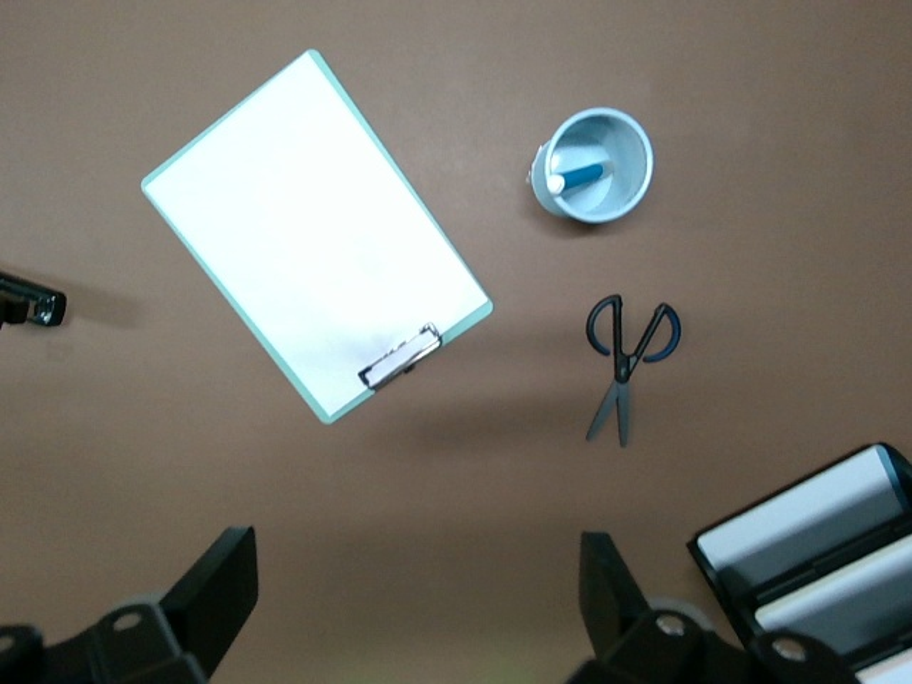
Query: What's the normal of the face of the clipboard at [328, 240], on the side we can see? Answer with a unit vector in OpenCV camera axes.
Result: x=-0.01, y=0.17, z=-0.98
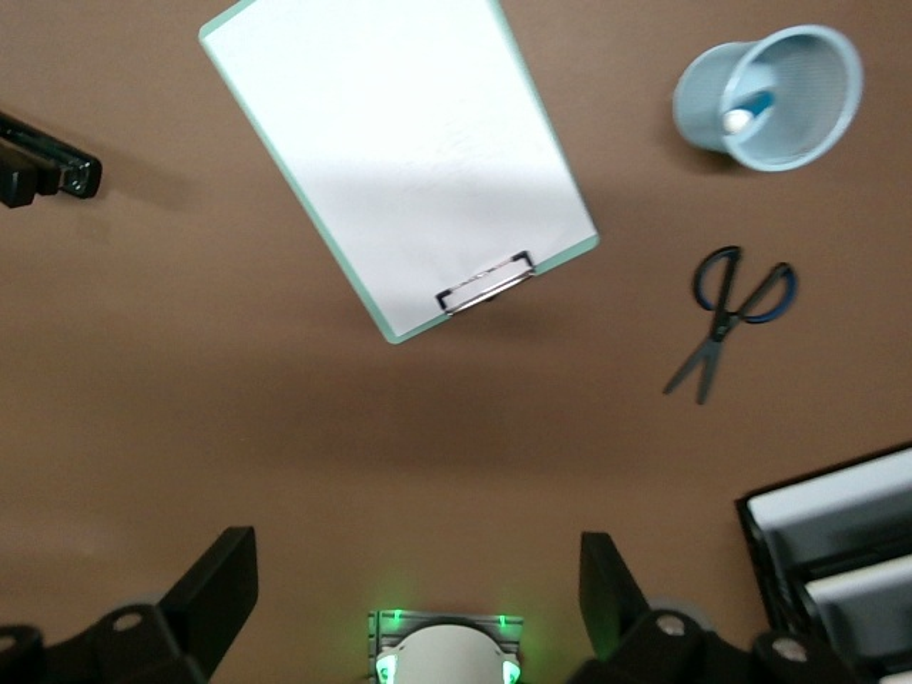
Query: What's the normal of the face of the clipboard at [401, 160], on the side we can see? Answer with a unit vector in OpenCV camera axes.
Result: x=-0.01, y=0.39, z=-0.92
